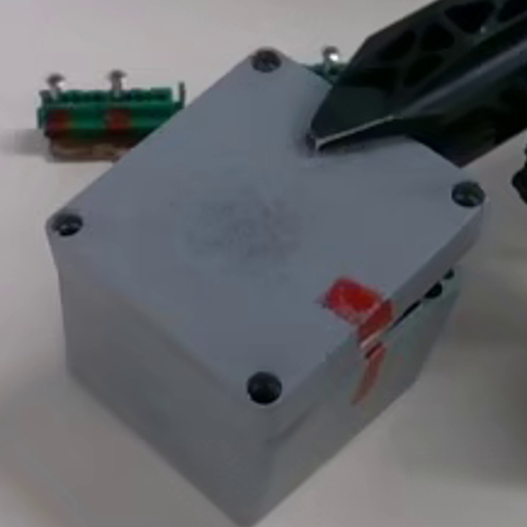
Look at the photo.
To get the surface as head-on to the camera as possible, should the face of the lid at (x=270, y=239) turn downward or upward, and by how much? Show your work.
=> Normal (right, down, forward): x=0.04, y=-0.60, z=-0.80
Result: Turn it 38° down
